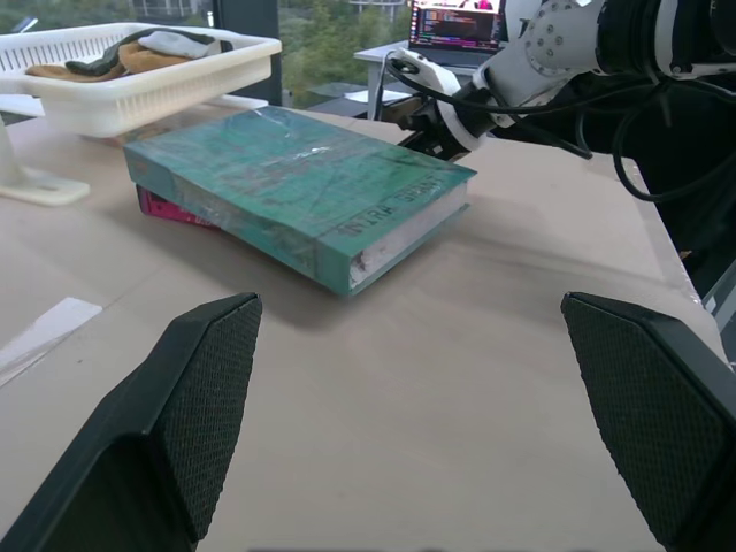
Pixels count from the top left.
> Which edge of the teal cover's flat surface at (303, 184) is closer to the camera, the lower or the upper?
lower
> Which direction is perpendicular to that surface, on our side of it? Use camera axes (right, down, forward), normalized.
[0.07, -0.80, -0.60]
